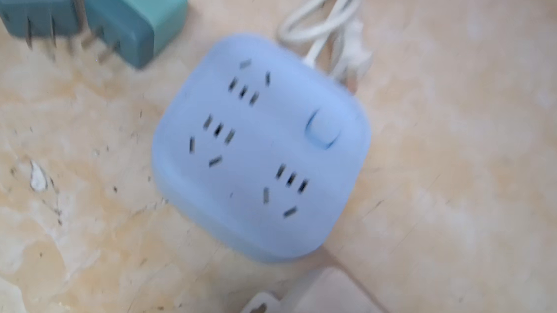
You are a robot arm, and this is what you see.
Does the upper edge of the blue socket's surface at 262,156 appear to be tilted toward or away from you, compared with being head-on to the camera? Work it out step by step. Normal (right, down, forward): x=0.35, y=-0.38, z=-0.86
Result: away
